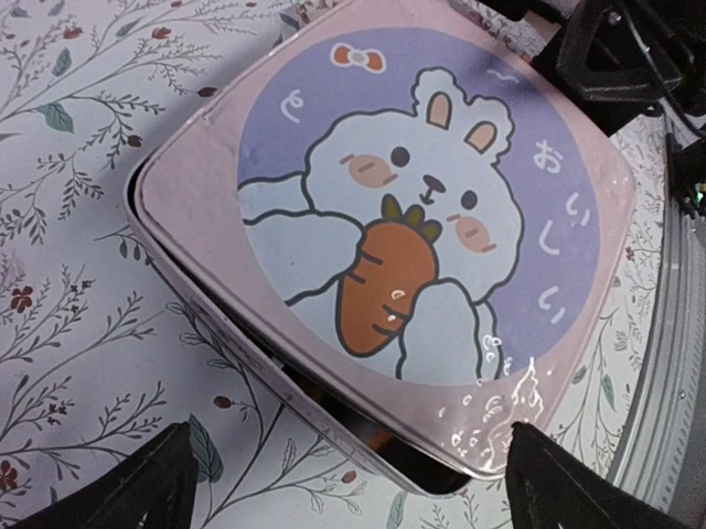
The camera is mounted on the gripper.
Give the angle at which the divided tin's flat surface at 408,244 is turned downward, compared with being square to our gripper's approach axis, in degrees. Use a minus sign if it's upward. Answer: -41
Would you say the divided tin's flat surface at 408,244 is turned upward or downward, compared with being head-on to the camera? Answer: upward
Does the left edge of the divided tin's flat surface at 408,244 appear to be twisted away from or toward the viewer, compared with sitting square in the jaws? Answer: toward the viewer
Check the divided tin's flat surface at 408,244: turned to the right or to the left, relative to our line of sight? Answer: to the right
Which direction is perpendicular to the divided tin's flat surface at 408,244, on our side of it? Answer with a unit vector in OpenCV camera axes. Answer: (0.21, -0.25, -0.95)
